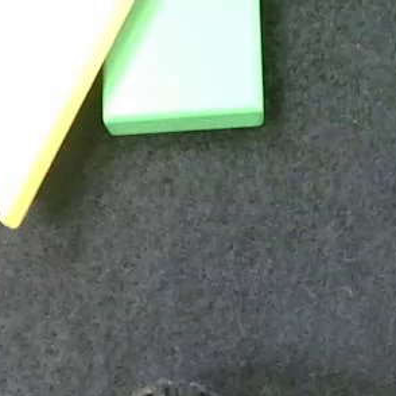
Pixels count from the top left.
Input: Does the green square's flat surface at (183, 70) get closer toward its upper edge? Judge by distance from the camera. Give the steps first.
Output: Normal (right, down, forward): [-0.08, -0.26, -0.96]
Result: no
